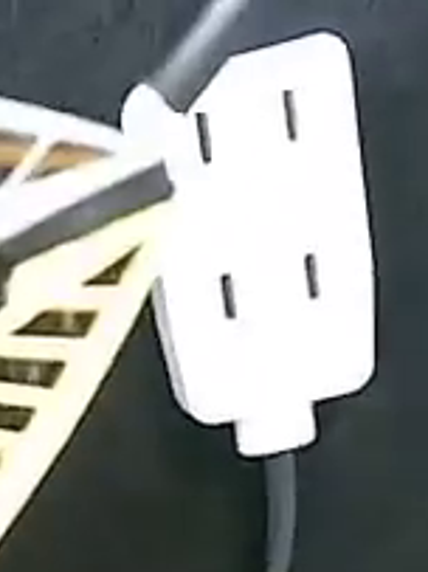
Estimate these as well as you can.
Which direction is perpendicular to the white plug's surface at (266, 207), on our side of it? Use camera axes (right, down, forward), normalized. (0.14, 0.02, -0.99)
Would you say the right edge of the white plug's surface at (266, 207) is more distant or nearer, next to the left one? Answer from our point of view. more distant
